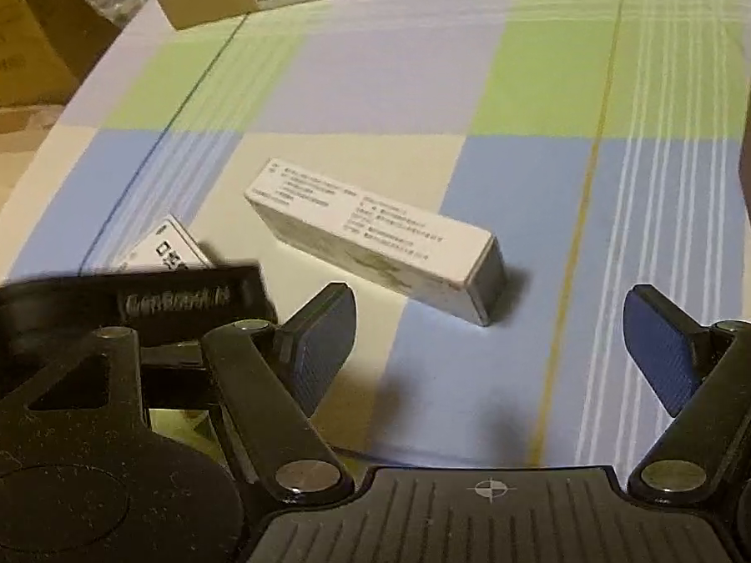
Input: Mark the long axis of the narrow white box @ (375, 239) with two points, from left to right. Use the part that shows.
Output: (249, 184) and (503, 290)
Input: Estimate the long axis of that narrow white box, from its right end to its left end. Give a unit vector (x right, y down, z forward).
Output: x=-0.78, y=-0.35, z=0.51
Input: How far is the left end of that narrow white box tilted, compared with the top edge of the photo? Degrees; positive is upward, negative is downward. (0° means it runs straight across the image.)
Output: 23
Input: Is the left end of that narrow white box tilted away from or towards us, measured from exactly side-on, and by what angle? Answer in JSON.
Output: {"direction": "away", "degrees": 34}
